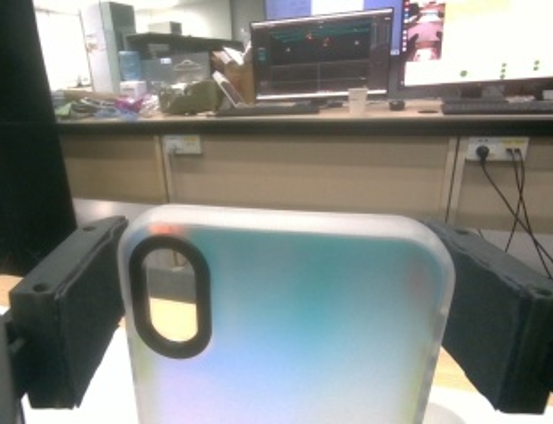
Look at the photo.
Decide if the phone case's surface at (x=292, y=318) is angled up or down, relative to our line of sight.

Down.

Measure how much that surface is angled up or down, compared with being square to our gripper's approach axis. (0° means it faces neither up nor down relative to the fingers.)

0 degrees.

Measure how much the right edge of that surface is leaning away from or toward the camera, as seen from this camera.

7 degrees away.

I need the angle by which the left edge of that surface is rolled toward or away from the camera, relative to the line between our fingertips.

2 degrees away.

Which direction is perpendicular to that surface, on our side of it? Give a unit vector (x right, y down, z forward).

x=0.07, y=0.30, z=-0.95

